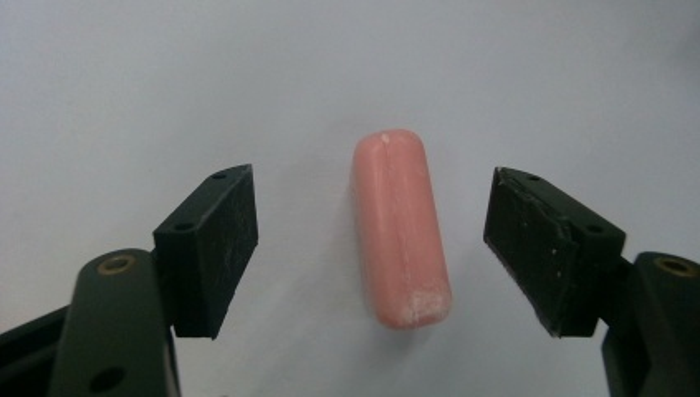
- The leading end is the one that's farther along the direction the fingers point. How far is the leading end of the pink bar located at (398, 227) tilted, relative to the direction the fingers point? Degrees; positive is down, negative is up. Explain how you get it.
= Ends: upper (382, 131); lower (414, 328)
Axis, lower to upper (right, down, forward): [-0.13, -0.96, 0.24]
Fingers: [0.00, -0.30, 0.95]
Result: -59
